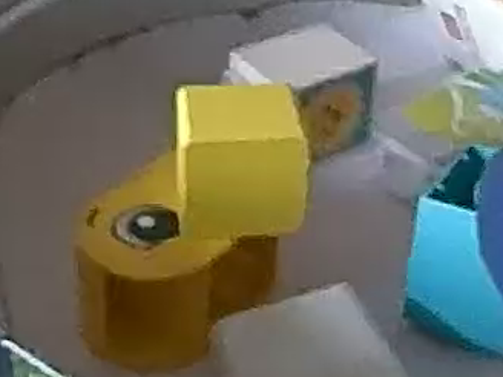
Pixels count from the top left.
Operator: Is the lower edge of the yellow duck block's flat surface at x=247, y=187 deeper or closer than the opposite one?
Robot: deeper
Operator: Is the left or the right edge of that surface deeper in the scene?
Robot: right
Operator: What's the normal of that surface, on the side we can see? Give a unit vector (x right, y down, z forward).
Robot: (0.12, 0.57, -0.81)
